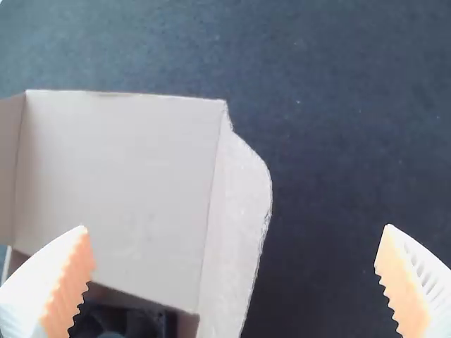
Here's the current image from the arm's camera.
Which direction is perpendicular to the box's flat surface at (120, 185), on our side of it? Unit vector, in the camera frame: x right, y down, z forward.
x=-0.20, y=0.01, z=-0.98
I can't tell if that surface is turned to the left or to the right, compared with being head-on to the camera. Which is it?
left
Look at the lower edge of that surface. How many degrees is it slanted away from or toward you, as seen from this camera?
3° away
